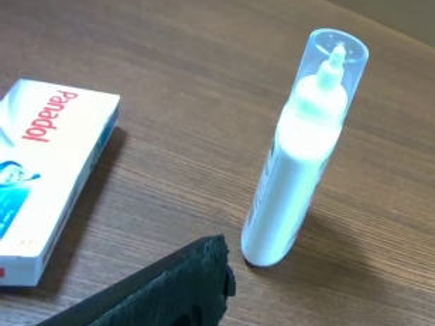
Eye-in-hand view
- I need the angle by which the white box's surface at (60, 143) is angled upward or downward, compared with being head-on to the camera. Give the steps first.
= Normal (right, down, forward): (0.19, -0.70, -0.68)
Result: upward by 47°
